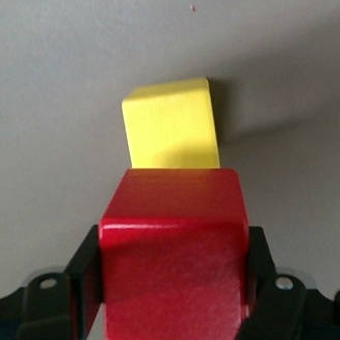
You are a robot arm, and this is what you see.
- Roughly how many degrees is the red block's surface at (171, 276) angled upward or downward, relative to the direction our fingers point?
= 4° downward
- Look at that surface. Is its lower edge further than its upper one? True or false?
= true
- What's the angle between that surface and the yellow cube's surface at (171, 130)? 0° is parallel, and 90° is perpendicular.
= 2°
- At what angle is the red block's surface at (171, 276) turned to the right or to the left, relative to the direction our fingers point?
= 1° to the left
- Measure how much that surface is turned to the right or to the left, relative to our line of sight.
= 6° to the left
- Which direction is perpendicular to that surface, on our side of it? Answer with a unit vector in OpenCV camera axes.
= x=-0.09, y=0.33, z=-0.94
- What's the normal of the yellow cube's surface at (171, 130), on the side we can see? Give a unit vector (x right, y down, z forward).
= x=-0.10, y=0.30, z=-0.95
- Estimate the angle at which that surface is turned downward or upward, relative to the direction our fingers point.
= 2° downward
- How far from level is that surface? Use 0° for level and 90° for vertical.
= 4°
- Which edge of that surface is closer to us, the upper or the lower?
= the upper edge
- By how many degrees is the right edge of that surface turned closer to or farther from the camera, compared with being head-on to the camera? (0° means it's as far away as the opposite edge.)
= 6° closer to the camera
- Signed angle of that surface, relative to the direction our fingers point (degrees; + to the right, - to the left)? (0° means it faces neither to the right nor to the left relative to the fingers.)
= -1
